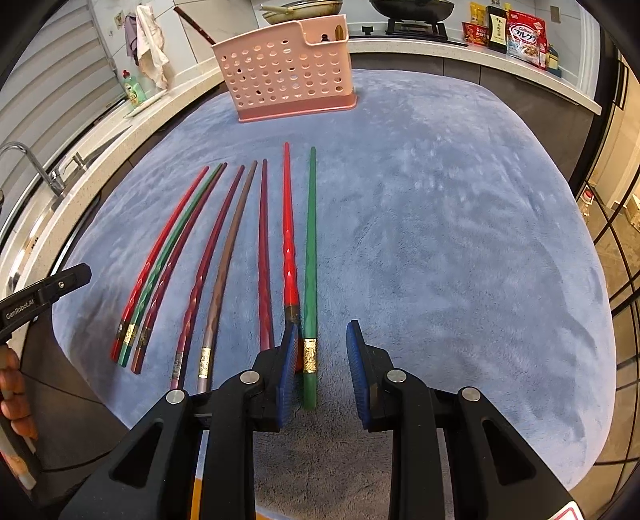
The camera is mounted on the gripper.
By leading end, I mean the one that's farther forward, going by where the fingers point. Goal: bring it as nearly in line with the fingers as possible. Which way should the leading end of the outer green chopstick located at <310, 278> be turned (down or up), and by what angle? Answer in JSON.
{"turn": "down", "degrees": 43}
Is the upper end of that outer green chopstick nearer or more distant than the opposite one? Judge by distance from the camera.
more distant
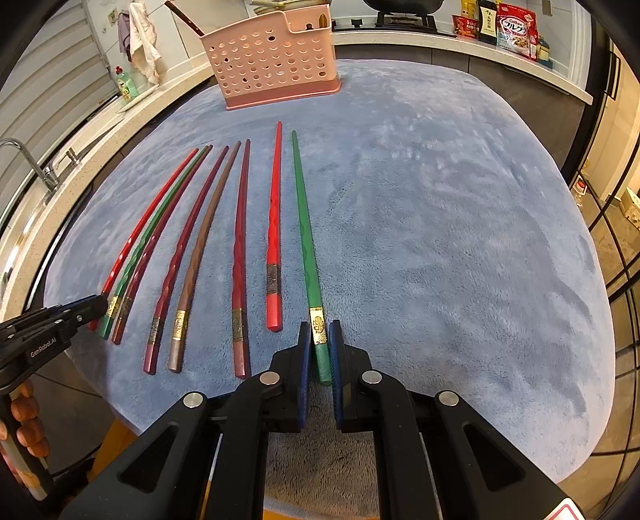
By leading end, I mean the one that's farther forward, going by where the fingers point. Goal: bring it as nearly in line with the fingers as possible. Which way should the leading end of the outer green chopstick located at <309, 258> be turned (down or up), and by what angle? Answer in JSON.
{"turn": "down", "degrees": 43}
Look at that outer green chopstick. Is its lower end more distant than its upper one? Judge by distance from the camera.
no
